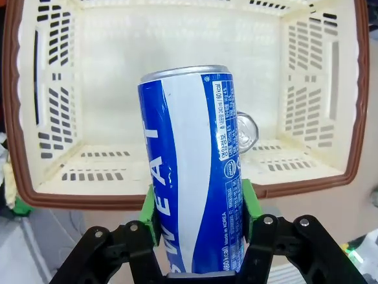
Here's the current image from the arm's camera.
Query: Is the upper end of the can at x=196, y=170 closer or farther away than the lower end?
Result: Closer
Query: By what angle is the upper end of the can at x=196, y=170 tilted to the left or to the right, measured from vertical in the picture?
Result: Left by 5°
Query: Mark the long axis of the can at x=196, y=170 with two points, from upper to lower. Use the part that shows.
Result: x=187, y=67 and x=205, y=274
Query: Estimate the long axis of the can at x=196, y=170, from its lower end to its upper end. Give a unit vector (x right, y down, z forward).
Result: x=-0.09, y=-0.98, z=-0.17
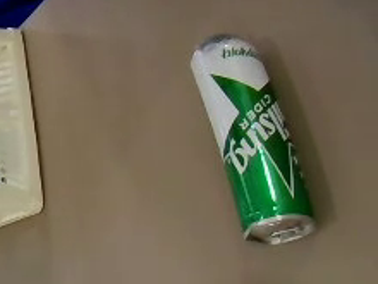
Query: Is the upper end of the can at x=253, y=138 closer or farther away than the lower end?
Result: Farther away
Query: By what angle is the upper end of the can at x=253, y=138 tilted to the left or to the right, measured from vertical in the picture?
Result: Left by 19°
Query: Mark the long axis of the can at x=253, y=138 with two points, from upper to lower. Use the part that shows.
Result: x=212, y=37 and x=284, y=243
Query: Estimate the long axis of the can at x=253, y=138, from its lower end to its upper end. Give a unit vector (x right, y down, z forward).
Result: x=-0.25, y=-0.89, z=0.38
